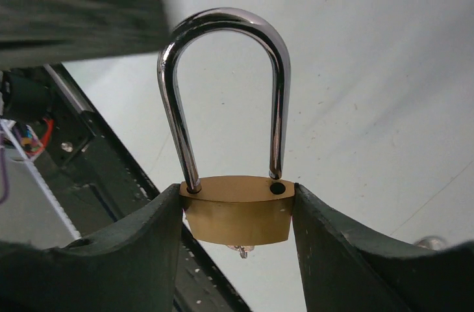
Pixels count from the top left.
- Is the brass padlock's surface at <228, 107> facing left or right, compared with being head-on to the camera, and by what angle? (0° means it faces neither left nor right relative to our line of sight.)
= Left by 18°.
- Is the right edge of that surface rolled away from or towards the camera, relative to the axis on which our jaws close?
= Towards the camera.
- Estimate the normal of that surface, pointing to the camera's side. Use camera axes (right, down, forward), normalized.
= x=-0.27, y=-0.02, z=-0.96
